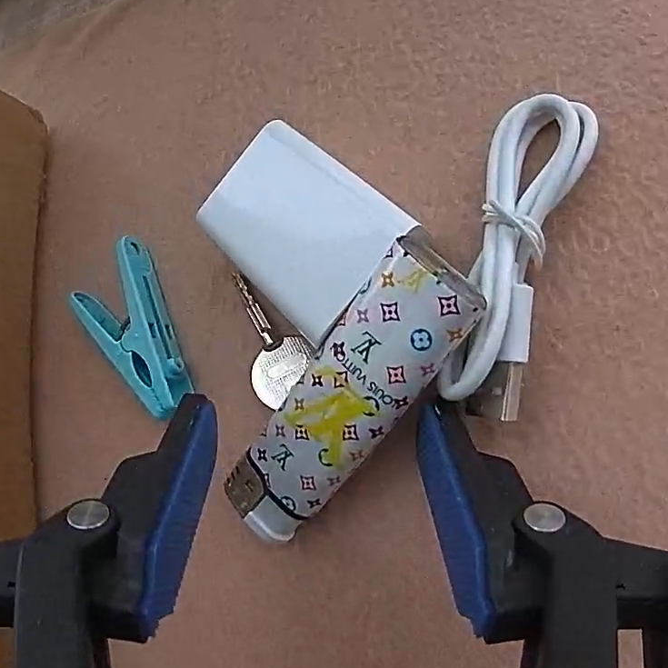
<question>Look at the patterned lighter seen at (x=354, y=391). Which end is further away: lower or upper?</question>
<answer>the lower end</answer>
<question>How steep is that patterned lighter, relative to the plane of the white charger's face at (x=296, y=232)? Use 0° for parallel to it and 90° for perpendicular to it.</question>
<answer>16 degrees</answer>
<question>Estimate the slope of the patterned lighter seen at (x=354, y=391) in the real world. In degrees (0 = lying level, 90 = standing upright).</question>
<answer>16 degrees</answer>
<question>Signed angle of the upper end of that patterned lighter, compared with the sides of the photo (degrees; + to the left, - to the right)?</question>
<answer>-36</answer>
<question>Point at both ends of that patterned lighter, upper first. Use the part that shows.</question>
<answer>(x=453, y=250) and (x=249, y=528)</answer>
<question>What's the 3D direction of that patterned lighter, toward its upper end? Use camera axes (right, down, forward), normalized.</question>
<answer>[0.50, -0.76, -0.42]</answer>
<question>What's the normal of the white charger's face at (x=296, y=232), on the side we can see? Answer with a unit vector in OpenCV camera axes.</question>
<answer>[-0.35, -0.07, -0.93]</answer>
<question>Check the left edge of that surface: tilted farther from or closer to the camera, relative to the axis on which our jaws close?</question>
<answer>farther from the camera</answer>
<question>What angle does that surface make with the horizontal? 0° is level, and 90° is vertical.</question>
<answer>0 degrees</answer>
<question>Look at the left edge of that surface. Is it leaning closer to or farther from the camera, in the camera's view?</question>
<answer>farther from the camera</answer>
